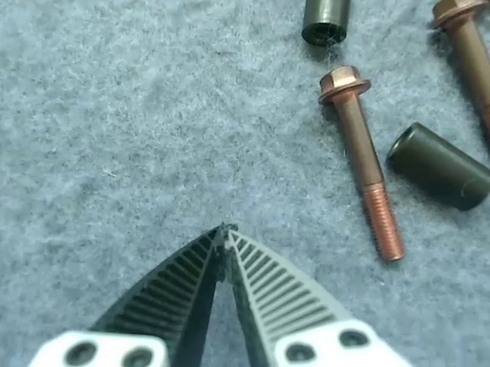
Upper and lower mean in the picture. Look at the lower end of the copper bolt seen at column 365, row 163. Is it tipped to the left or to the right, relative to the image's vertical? Right.
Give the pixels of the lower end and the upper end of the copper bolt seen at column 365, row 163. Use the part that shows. column 393, row 260 and column 338, row 68
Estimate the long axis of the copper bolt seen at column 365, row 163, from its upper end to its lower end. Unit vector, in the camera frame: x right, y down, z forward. (0.27, 0.96, -0.01)
